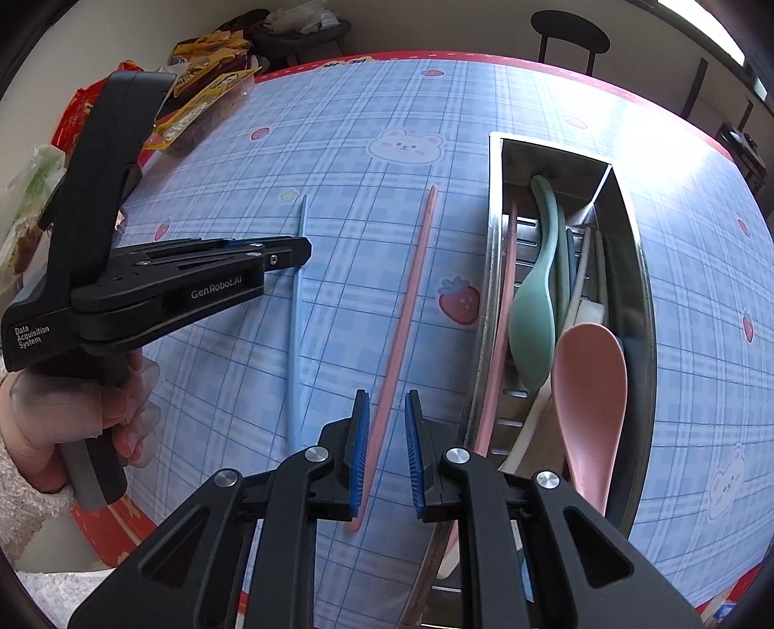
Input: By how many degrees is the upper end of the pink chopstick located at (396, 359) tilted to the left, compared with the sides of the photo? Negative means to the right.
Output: -13
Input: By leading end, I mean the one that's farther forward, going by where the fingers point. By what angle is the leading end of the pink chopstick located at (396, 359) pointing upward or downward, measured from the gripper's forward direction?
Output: upward by 58°
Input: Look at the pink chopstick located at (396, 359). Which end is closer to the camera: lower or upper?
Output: the lower end
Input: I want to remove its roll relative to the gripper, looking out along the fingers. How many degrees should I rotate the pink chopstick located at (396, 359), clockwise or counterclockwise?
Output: turn it counterclockwise by 15°
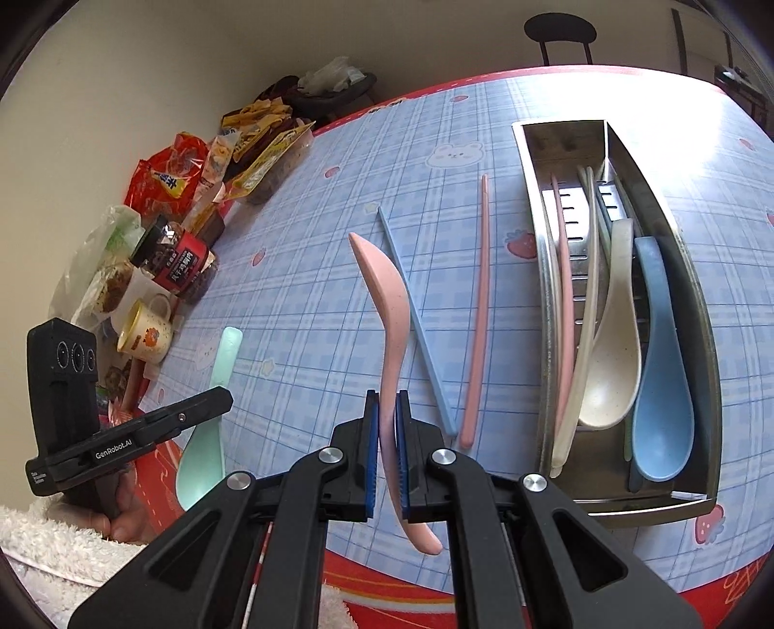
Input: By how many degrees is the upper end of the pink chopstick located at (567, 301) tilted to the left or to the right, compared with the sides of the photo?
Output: to the left by 2°
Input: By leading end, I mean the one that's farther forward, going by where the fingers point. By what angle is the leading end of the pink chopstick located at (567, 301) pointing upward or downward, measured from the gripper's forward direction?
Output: upward by 48°
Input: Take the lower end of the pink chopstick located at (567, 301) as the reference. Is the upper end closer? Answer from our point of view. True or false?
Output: false
